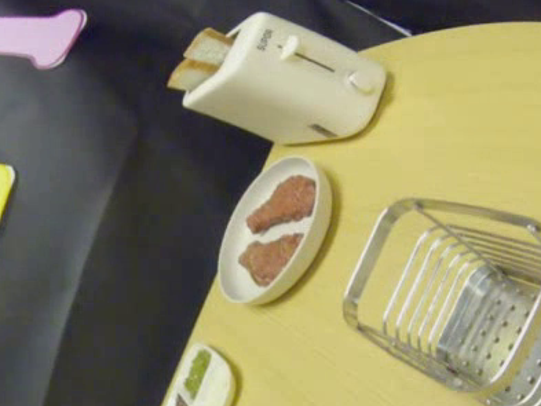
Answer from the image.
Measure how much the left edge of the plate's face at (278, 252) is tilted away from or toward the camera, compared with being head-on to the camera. 58 deg away
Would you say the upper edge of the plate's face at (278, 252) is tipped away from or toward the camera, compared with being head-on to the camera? away
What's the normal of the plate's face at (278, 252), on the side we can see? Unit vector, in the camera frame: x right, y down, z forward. (-0.82, -0.34, -0.46)
